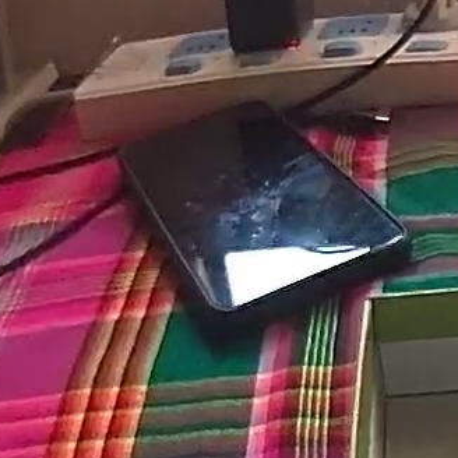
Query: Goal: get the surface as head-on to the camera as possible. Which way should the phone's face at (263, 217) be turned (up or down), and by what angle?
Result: turn it down by 59°
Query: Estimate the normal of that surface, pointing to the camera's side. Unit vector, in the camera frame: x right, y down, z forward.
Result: [-0.21, -0.84, -0.50]
